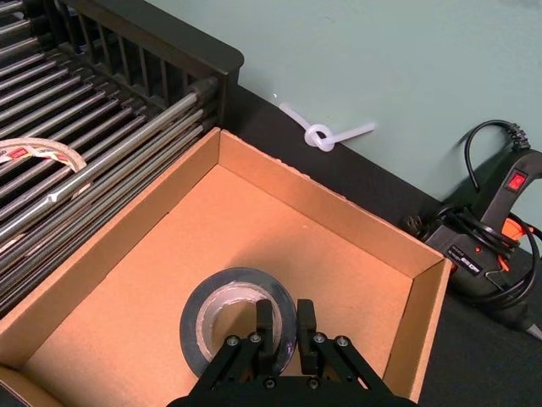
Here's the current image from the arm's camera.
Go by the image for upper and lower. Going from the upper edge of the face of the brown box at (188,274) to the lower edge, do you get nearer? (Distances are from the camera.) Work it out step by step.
Normal (right, down, forward): [0.16, -0.57, -0.81]
Result: Yes.

